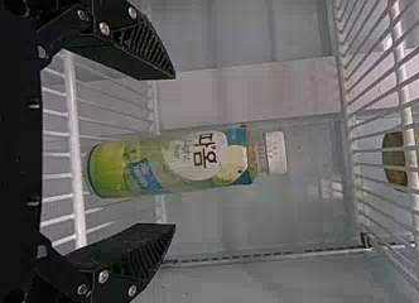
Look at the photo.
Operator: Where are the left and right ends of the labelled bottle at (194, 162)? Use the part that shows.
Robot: (85, 171) and (286, 155)
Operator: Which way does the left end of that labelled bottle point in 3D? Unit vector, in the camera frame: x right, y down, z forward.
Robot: (-0.98, 0.08, 0.19)
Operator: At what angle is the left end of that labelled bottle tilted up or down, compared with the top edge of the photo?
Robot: Down by 5°
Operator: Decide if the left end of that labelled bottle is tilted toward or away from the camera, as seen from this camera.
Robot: Away
